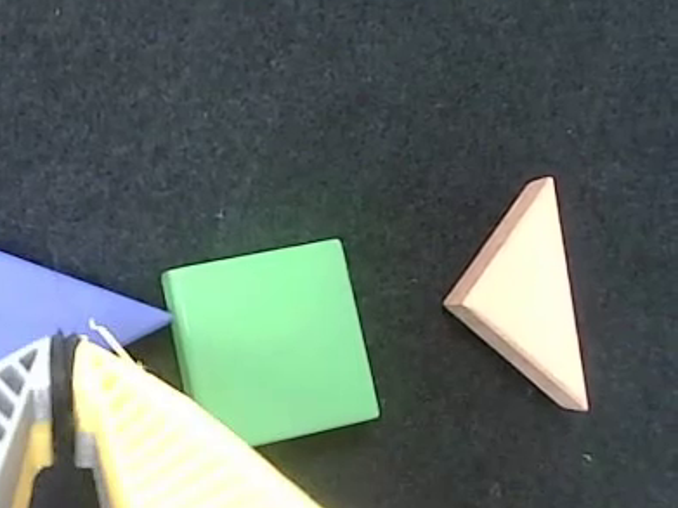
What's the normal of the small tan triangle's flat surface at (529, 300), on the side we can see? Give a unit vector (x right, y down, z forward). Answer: (0.46, -0.08, -0.89)
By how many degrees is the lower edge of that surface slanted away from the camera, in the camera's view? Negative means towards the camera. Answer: -2
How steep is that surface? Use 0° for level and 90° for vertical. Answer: 2°
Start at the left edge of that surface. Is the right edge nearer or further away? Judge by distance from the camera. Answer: further away
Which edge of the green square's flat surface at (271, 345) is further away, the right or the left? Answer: the right edge
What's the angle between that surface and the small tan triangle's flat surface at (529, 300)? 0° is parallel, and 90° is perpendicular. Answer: 3°
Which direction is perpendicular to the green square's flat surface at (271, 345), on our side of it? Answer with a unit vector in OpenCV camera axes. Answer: (0.41, -0.10, -0.91)
